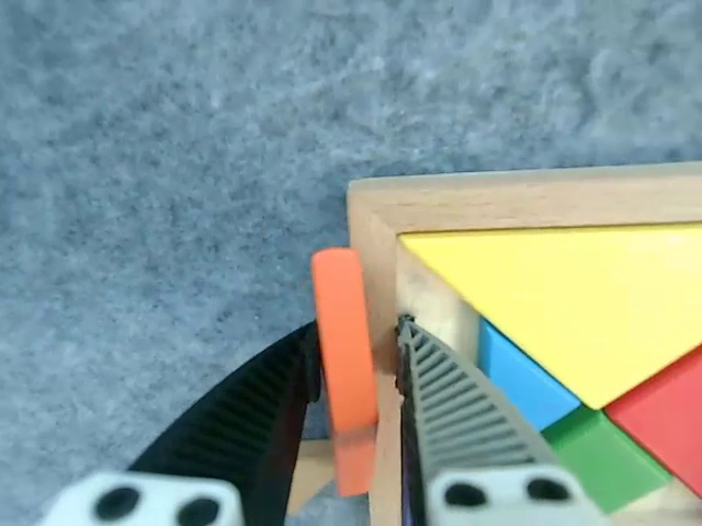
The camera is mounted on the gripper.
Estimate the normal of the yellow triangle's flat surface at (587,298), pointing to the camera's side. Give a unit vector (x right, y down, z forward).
(-0.05, 0.47, -0.88)
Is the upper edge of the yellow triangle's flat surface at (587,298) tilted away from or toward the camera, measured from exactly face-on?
Toward
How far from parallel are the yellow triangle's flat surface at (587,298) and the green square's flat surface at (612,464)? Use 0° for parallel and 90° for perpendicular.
3 deg
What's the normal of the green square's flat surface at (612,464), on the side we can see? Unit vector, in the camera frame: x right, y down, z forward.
(-0.02, 0.44, -0.90)
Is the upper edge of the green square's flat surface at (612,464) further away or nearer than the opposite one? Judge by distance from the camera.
Nearer
